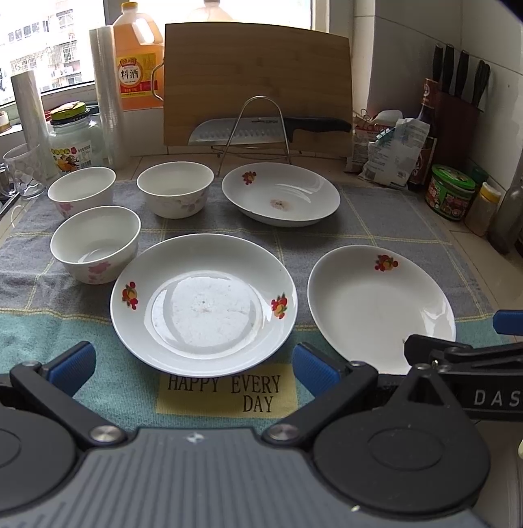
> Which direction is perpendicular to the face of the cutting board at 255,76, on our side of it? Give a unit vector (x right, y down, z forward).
(0.12, 0.35, -0.93)
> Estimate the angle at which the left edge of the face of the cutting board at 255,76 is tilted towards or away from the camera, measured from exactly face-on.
7° towards the camera
